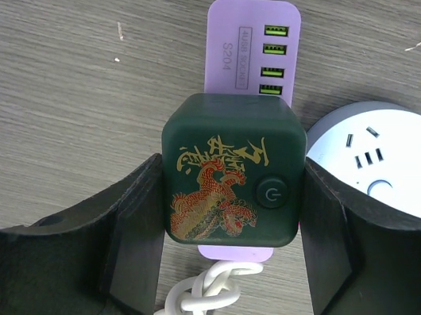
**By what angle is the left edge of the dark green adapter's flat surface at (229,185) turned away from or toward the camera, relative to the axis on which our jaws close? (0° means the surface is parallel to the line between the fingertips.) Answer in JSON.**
{"direction": "none", "degrees": 0}

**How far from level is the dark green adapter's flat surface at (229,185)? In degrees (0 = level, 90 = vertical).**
2 degrees

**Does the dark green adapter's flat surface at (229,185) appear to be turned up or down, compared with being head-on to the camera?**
down

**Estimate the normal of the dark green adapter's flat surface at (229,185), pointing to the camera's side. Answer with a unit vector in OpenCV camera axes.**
[-0.08, 0.36, -0.93]

